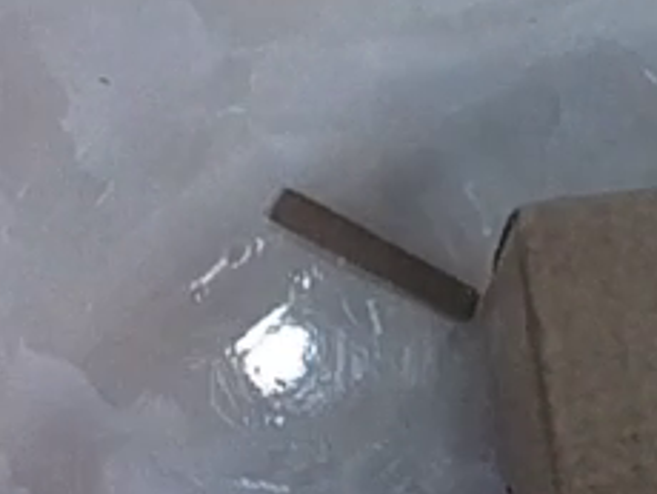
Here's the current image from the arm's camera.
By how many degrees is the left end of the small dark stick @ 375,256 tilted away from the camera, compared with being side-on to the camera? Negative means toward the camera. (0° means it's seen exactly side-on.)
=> 8
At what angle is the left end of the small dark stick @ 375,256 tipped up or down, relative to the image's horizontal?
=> Up by 28 deg.
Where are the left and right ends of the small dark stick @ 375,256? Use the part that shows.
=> 274,201 and 477,309
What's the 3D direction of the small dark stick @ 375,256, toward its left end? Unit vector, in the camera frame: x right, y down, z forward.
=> x=-0.87, y=-0.46, z=0.18
